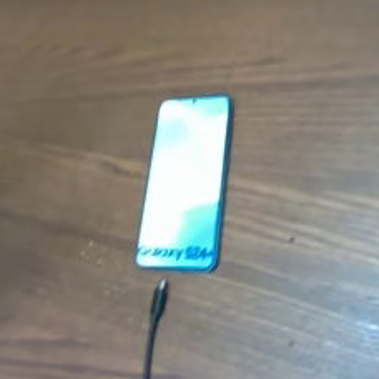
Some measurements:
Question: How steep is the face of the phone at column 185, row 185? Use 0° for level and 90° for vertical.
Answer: 2°.

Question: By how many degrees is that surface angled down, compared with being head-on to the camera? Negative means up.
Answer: -18

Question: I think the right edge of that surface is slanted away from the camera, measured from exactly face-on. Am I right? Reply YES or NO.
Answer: NO

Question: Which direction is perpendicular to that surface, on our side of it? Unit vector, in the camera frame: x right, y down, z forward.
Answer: x=-0.44, y=-0.28, z=-0.86

